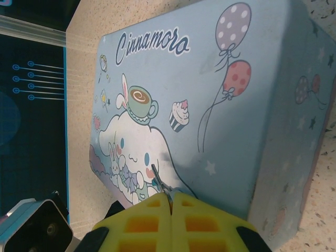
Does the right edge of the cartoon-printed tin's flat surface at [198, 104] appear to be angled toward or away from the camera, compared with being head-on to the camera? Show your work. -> Normal (right, down, forward): (-0.78, 0.00, -0.62)
Result: toward
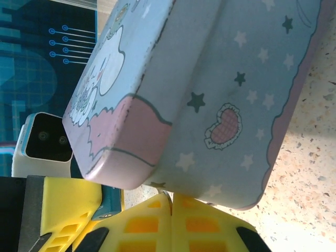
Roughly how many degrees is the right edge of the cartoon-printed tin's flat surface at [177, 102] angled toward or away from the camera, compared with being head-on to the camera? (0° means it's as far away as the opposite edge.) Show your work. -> Normal (right, down, forward): (0.41, 0.22, -0.89)
Result: 27° away
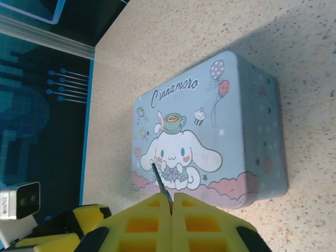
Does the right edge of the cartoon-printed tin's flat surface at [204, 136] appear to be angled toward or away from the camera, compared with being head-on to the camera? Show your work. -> Normal (right, down, forward): (-0.80, -0.11, -0.59)
Result: toward
